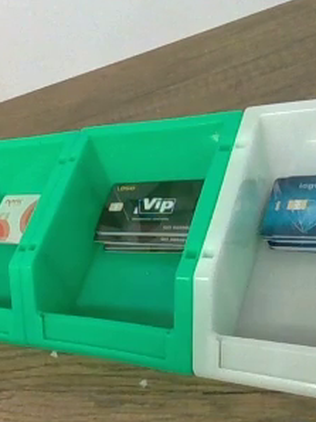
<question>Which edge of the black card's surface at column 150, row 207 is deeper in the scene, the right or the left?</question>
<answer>Left.</answer>
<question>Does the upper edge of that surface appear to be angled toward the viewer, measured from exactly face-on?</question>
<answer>No.</answer>
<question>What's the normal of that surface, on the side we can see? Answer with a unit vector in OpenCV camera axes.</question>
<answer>x=-0.24, y=-0.61, z=-0.76</answer>
